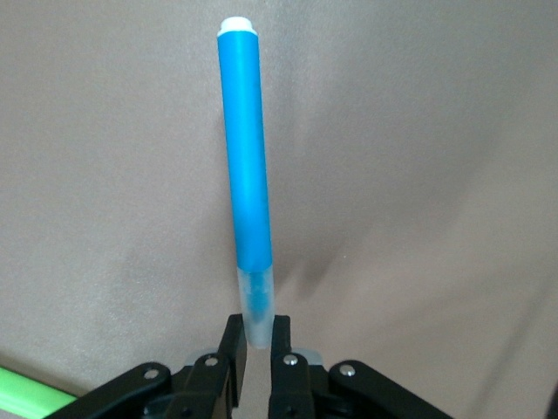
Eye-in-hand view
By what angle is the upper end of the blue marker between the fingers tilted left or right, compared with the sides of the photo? 4 degrees left
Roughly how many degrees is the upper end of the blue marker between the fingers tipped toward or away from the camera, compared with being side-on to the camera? 14 degrees toward
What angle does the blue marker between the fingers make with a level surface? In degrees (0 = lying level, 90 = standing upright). 8 degrees
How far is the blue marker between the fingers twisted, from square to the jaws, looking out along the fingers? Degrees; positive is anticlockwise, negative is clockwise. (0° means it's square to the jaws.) 2
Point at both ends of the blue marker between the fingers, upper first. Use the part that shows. x=235, y=17 and x=261, y=348
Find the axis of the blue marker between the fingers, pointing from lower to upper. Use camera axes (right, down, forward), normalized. [-0.05, -0.97, -0.26]
